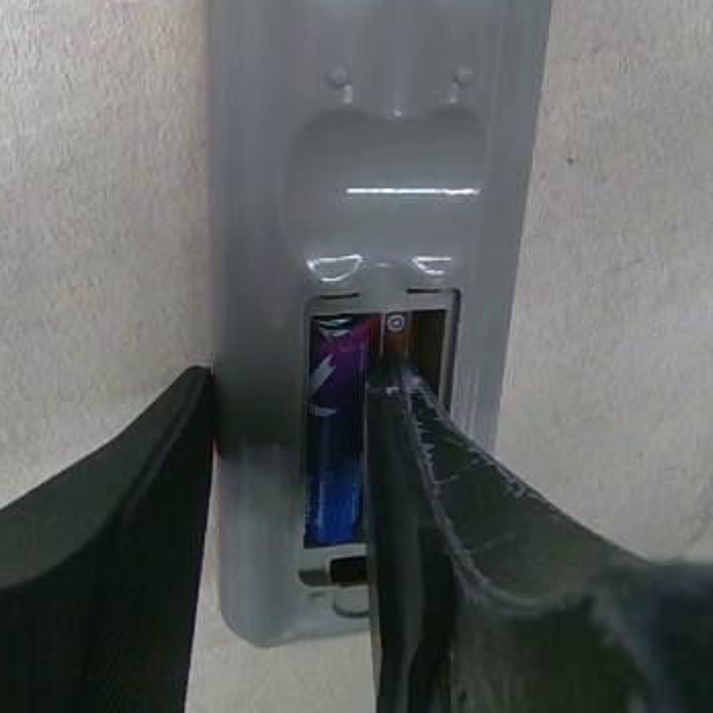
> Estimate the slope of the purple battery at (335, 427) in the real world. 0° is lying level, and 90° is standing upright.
1°.
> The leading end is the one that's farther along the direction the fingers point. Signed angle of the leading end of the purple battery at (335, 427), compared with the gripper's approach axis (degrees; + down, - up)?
-64
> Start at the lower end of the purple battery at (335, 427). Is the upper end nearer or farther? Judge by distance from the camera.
Nearer.
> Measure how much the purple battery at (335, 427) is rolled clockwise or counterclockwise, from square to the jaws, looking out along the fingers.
2° clockwise.
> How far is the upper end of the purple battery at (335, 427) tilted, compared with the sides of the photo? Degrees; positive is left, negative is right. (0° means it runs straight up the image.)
-2
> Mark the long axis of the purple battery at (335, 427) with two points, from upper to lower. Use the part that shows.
(339, 315) and (330, 546)
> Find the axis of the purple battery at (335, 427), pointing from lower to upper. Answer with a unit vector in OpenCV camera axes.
x=0.04, y=-0.86, z=-0.51
